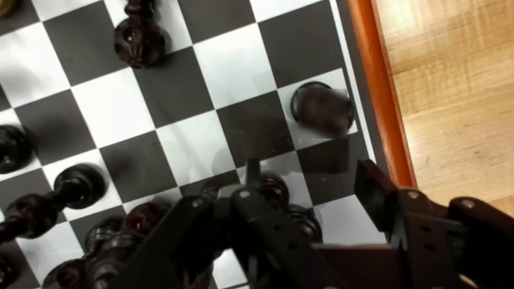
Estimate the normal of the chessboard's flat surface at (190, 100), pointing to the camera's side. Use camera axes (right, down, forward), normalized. [-0.03, 0.21, -0.98]
